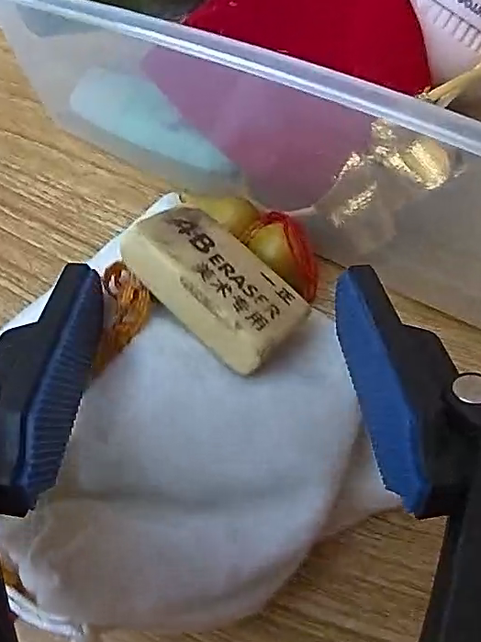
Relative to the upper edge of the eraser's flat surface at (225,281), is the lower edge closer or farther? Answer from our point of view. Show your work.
Normal (right, down, forward): (0.42, -0.57, -0.71)
Result: Closer

